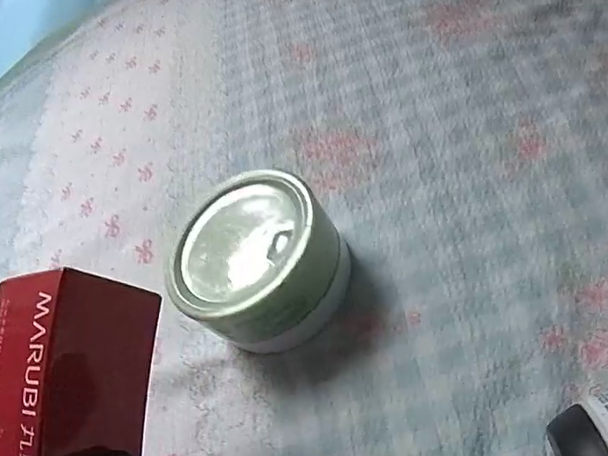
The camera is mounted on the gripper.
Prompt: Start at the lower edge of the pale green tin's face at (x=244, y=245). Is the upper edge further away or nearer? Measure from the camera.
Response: Further away

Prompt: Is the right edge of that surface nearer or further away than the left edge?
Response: Nearer

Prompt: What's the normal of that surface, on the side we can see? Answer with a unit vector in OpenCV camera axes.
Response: [-0.41, -0.50, -0.76]

